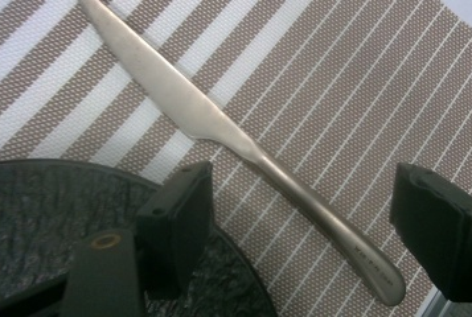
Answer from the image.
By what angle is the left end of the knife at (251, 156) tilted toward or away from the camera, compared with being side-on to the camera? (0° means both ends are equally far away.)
away by 3 degrees
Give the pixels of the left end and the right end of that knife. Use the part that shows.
(76, 5) and (409, 291)
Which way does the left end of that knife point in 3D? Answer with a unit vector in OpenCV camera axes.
[-0.76, -0.65, 0.06]
